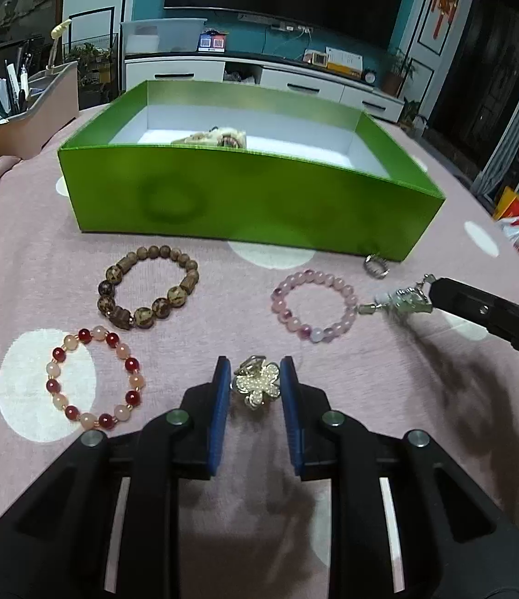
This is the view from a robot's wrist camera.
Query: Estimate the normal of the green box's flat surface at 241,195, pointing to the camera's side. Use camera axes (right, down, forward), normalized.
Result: x=0.04, y=0.83, z=-0.56
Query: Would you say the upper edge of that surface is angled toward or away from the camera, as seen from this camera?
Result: Toward the camera
